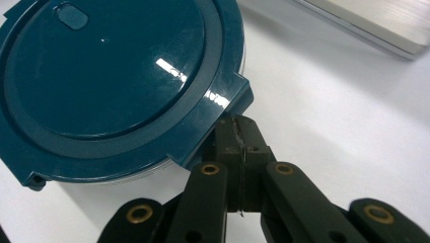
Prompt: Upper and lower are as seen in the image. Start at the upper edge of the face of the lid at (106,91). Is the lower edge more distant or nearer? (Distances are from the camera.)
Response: nearer

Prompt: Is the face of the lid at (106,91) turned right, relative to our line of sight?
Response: no

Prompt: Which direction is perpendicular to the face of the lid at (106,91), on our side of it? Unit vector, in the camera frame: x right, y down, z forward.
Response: (-0.08, -0.26, -0.96)

